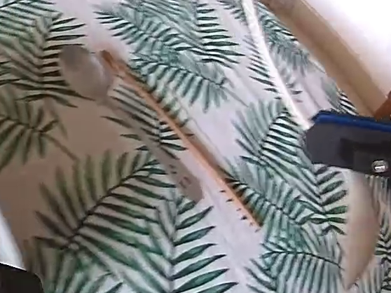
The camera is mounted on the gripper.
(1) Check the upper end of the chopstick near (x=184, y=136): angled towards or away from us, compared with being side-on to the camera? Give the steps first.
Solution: Ends: upper (x=102, y=50); lower (x=259, y=227)
Axis, lower to upper (right, down, forward): [-0.67, -0.73, 0.15]
Result: away
